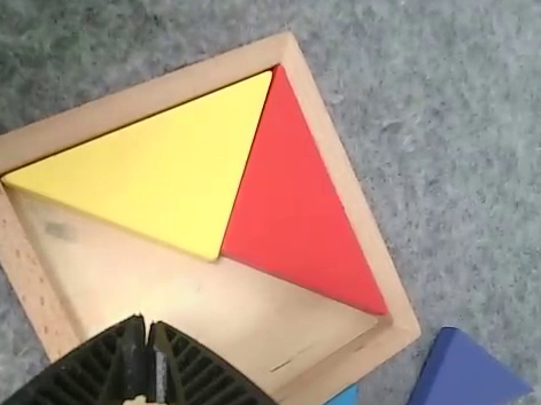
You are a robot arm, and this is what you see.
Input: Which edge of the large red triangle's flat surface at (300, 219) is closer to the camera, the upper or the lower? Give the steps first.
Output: Normal (right, down, forward): (0.51, -0.18, -0.84)
Result: Lower.
